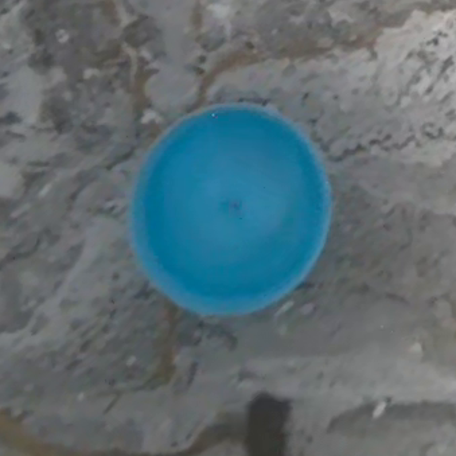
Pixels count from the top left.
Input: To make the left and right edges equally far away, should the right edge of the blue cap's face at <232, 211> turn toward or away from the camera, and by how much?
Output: turn it 1 degree away from the camera
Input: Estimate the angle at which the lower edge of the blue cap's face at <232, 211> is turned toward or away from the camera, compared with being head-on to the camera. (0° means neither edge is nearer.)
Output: 7 degrees away from the camera
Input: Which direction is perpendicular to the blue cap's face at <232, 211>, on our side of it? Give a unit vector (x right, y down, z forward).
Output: x=-0.03, y=0.14, z=-0.99
